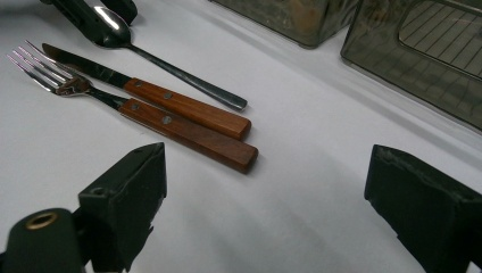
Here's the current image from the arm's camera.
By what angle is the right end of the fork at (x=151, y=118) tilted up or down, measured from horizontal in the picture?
Down by 23°.
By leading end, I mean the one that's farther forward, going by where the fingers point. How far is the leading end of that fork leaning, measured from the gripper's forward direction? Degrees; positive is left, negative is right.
65
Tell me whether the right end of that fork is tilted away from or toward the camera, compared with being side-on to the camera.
Toward.
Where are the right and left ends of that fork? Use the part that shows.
(x=254, y=162) and (x=6, y=56)
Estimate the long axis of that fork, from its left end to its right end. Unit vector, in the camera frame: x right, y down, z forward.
[0.88, 0.35, -0.32]
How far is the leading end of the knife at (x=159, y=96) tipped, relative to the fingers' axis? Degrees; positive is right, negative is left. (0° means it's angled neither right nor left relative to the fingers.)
-64
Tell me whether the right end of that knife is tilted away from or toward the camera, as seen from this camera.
Toward.
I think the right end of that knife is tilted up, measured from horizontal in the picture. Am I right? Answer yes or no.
No.
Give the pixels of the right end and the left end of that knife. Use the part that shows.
(x=248, y=132) and (x=40, y=48)
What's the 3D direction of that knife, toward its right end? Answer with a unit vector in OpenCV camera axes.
[0.87, 0.36, -0.32]
